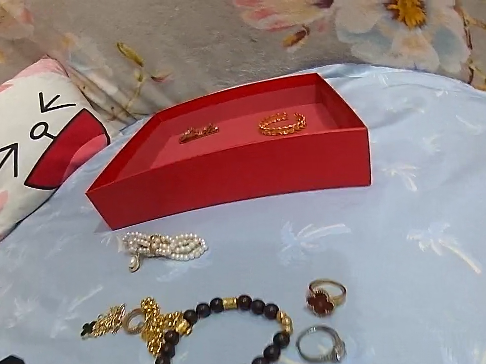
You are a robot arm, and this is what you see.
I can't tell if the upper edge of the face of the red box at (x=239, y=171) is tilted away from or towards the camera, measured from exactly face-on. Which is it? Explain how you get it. Normal (right, down, forward): (-0.07, 0.50, -0.86)
Result: Towards the camera
